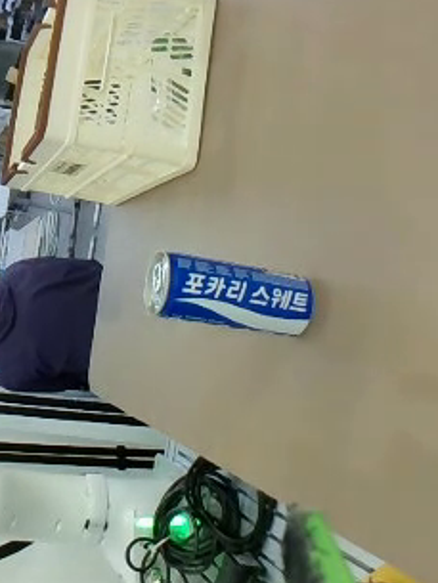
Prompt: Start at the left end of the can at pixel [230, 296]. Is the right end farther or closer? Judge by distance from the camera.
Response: farther

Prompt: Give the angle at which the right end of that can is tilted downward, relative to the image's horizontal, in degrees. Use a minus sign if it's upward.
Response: 11

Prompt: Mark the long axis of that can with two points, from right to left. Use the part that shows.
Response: [314, 313] and [146, 280]

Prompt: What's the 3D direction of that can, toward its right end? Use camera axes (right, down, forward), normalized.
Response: [0.96, 0.19, 0.20]

